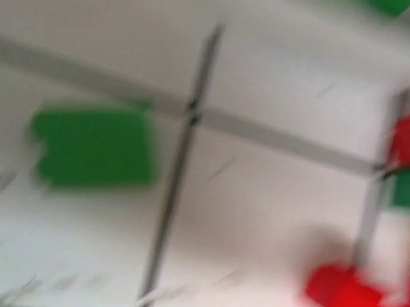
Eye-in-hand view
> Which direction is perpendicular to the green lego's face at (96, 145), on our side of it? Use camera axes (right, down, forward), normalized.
(0.07, -0.12, -0.99)
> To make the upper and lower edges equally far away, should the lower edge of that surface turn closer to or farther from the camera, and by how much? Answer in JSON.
{"turn": "farther", "degrees": 7}
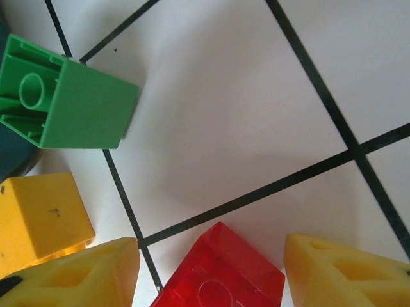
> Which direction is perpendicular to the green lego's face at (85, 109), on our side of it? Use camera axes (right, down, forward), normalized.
(0.84, 0.43, -0.33)
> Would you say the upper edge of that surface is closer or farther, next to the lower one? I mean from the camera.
closer
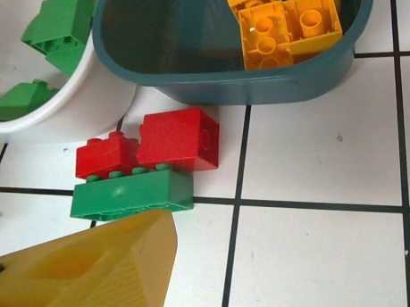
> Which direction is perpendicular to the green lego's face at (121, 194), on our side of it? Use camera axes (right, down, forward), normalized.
(-0.42, -0.26, -0.87)
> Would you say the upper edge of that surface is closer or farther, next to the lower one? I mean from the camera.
farther
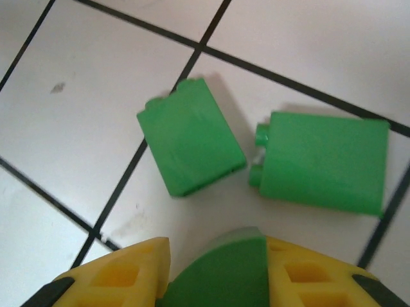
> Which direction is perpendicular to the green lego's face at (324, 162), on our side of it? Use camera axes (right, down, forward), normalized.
(-0.24, -0.18, -0.95)
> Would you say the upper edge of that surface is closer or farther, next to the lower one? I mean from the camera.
farther
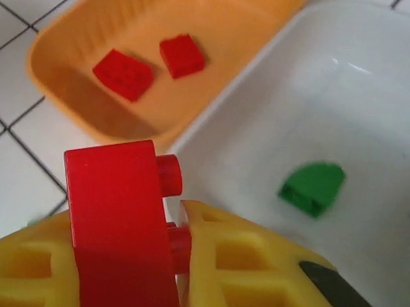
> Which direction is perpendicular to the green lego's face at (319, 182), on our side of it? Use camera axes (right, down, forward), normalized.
(0.03, -0.43, -0.90)
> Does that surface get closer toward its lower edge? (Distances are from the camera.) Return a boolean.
true
